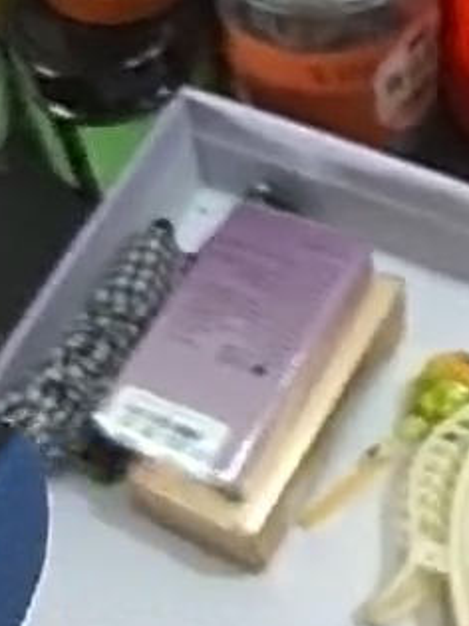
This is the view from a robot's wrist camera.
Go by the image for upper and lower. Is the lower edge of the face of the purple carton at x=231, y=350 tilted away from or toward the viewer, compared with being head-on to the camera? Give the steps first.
Normal (right, down, forward): (-0.20, -0.51, -0.84)
Result: toward the viewer

